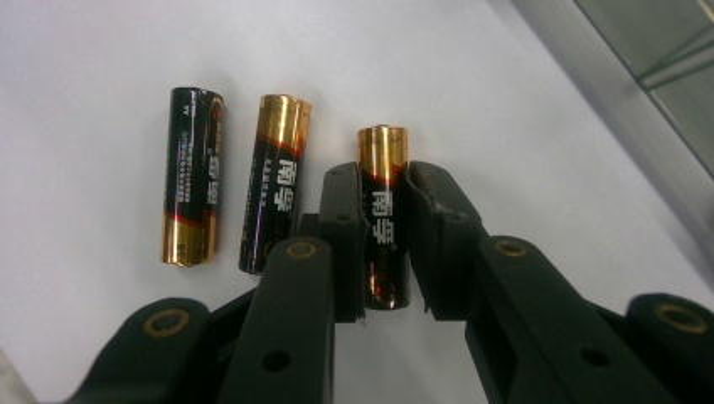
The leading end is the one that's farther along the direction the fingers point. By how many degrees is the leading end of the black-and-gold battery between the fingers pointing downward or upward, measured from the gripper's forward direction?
Up by 72 degrees
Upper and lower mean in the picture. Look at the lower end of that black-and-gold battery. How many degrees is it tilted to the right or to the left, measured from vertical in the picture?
Right by 2 degrees
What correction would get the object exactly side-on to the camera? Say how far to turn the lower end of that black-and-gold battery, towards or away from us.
Turn it towards us by 3 degrees
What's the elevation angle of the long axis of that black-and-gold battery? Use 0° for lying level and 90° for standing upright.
0 degrees
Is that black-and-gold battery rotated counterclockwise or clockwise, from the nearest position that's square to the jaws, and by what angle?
CCW by 2 degrees
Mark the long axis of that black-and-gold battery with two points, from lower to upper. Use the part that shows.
x=387, y=308 and x=381, y=125
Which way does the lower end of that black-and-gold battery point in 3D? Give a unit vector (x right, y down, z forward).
(0.03, 1.00, 0.01)
